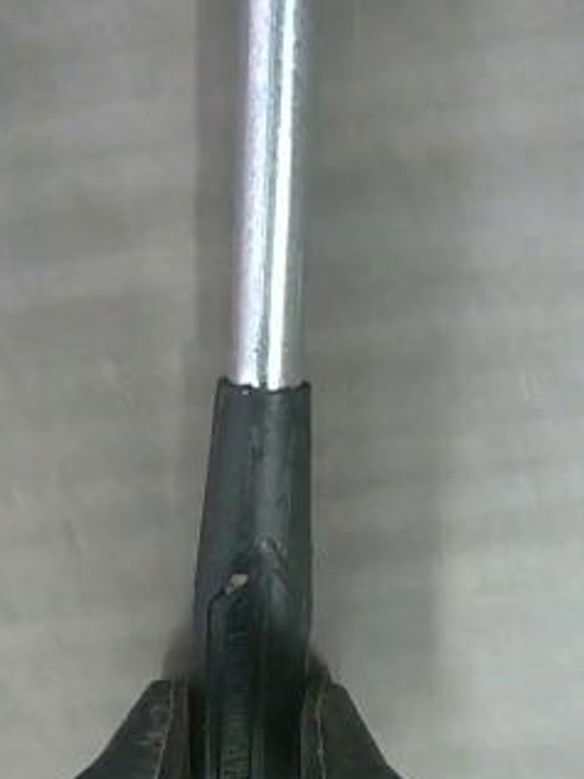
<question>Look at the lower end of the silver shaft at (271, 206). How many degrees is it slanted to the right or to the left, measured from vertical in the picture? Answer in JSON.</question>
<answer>{"direction": "left", "degrees": 3}</answer>
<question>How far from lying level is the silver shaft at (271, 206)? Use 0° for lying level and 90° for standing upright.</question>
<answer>10°</answer>
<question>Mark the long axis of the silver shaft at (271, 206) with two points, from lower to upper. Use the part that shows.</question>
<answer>(263, 387) and (280, 0)</answer>
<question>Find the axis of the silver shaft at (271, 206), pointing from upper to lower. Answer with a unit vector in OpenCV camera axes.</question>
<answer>[-0.05, 1.00, 0.01]</answer>
